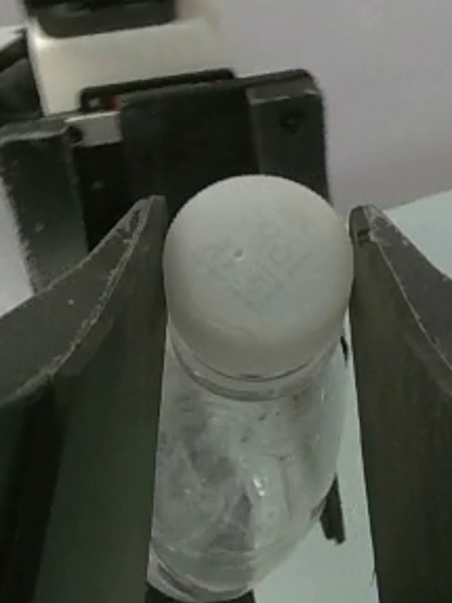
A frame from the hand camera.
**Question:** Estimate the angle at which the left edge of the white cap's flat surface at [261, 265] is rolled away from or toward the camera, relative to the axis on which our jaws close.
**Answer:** Away from the camera by 1°

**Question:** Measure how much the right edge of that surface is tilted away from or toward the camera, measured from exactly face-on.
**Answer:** Toward the camera by 2°

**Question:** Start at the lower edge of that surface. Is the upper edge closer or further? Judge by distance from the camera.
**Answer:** Further

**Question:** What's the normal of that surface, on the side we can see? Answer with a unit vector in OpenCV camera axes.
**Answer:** (-0.08, -0.14, -0.99)

